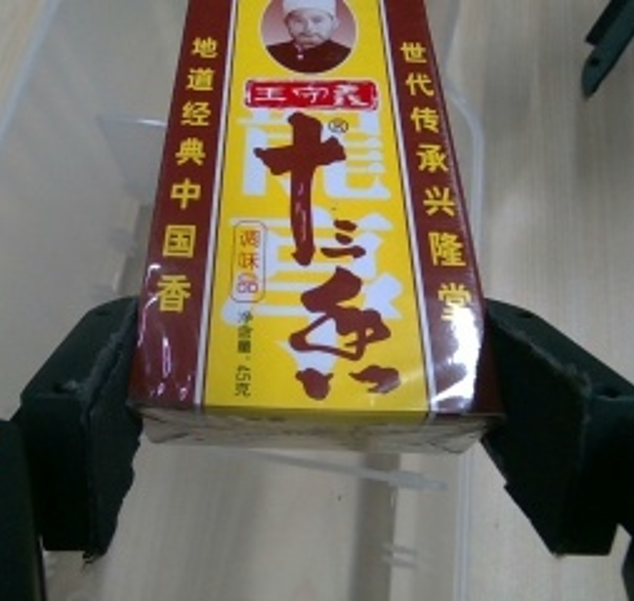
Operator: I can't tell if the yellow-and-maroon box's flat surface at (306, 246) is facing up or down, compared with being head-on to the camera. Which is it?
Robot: Up.
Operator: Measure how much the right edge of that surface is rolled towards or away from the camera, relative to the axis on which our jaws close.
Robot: 0 degrees.
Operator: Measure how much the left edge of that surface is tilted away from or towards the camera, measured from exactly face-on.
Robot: 5 degrees towards.
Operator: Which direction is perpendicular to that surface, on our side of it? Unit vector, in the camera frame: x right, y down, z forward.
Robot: (0.10, -0.45, -0.89)
